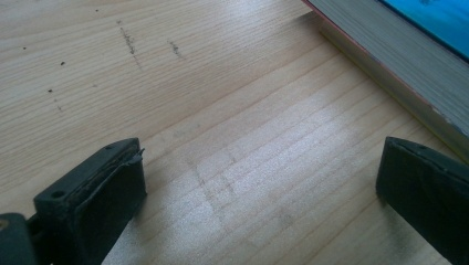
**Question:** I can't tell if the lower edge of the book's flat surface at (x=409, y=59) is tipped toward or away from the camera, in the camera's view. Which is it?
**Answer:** Away from the camera

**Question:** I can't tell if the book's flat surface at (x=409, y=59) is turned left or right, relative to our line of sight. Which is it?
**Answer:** Left

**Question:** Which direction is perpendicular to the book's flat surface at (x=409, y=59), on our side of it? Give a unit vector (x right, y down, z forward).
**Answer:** x=-0.85, y=0.45, z=-0.27

